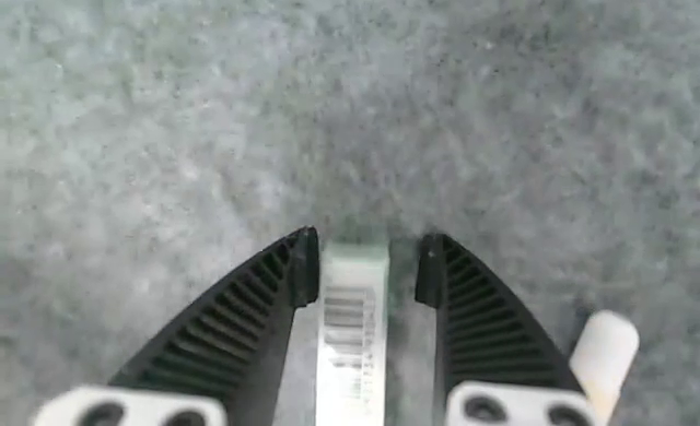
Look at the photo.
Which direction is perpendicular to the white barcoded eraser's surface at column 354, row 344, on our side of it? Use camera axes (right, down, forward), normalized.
x=-0.11, y=0.16, z=-0.98

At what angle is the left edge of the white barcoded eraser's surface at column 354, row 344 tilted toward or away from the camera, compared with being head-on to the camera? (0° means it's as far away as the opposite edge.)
away by 6°

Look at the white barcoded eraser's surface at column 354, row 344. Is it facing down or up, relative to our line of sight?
down

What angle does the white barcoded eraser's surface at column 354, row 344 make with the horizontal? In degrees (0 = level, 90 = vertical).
1°

